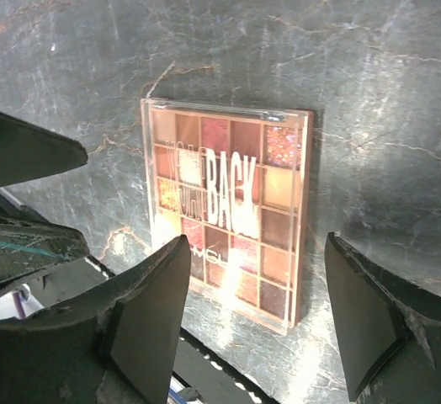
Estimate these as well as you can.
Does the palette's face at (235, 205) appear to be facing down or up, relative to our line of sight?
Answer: Down
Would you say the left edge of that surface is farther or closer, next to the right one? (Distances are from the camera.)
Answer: Farther
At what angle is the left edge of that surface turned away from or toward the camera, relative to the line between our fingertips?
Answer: 37 deg away
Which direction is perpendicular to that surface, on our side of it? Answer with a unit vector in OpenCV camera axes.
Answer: [-0.68, 0.25, -0.69]
